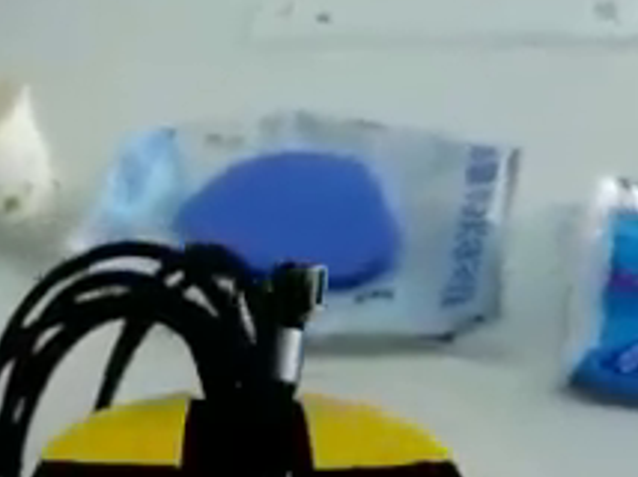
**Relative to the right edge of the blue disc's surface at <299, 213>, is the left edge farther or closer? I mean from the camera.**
farther

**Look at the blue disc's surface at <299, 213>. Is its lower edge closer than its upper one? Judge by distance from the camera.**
yep

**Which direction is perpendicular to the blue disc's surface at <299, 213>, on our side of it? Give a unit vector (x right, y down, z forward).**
(-0.21, -0.59, -0.78)

